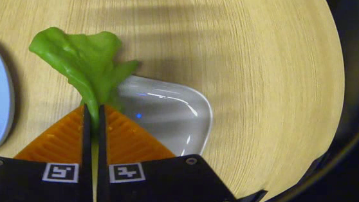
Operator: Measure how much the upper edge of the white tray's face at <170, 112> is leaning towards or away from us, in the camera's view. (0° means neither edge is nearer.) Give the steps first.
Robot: Normal (right, down, forward): [0.22, 0.03, -0.98]
Result: 6 degrees towards
